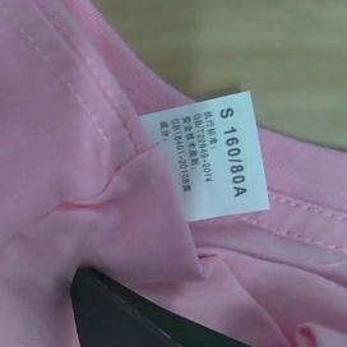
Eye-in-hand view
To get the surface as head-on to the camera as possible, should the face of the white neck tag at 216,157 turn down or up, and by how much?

turn it 1° up

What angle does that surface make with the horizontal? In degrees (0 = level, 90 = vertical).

10°

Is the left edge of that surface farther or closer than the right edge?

closer

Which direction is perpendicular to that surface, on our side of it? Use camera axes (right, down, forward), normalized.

(0.18, 0.04, -0.98)

